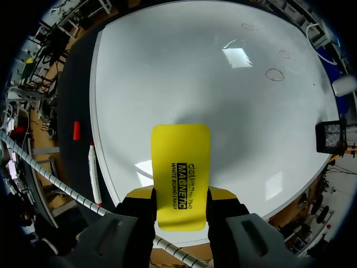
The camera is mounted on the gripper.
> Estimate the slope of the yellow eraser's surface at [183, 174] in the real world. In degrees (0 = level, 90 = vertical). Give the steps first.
Normal (right, down, forward): x=0.01, y=-0.08, z=-1.00
Up: x=-0.07, y=-0.03, z=-1.00
Result: 6 degrees.
